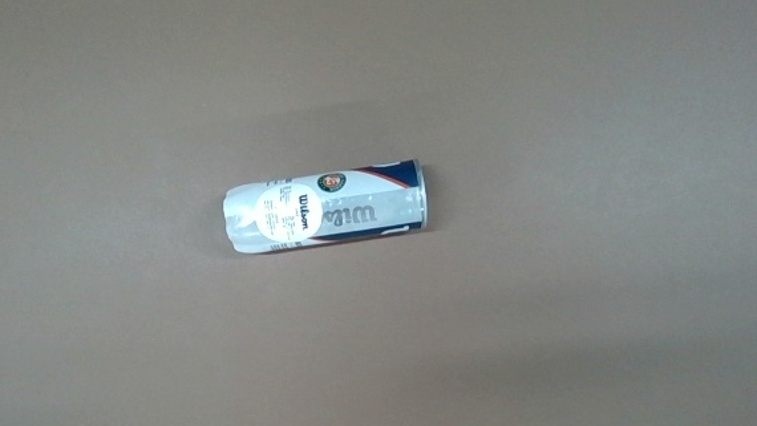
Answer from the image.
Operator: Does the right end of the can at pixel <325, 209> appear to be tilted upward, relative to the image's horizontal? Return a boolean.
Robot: true
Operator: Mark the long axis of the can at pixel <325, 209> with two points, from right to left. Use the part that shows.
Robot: <426, 190> and <225, 229>
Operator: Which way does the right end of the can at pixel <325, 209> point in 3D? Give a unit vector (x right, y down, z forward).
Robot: [0.98, -0.18, 0.04]
